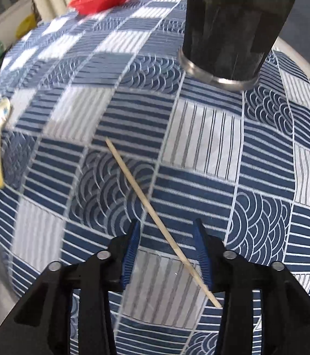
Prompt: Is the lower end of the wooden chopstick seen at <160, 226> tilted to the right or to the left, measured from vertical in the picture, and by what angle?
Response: 34° right

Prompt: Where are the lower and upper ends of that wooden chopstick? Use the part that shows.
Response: <220, 308> and <106, 138>

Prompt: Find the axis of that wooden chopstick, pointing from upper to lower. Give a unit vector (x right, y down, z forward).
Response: (0.54, 0.81, -0.22)

